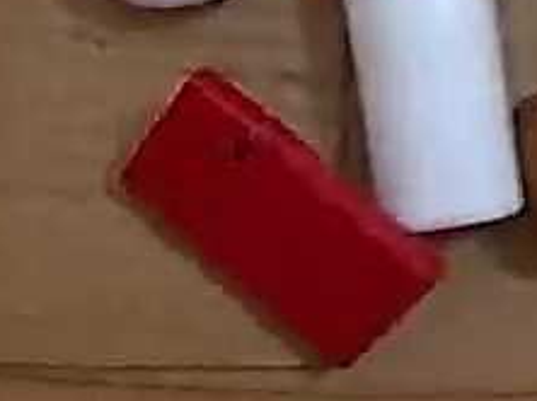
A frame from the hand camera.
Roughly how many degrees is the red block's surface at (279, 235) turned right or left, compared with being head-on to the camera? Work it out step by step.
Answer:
Normal (right, down, forward): x=-0.30, y=0.30, z=-0.91
Result: left by 18°
